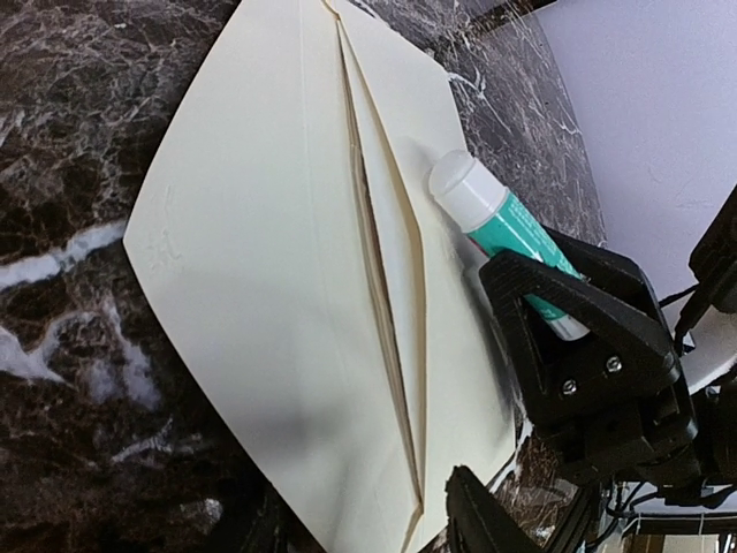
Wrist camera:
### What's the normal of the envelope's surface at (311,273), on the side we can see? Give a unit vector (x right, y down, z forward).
x=0.71, y=-0.16, z=-0.69

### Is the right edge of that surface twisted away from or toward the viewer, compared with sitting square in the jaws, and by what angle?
45 deg away from the viewer

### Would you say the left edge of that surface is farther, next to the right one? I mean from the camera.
no

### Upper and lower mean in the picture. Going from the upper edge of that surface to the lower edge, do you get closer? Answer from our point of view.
yes

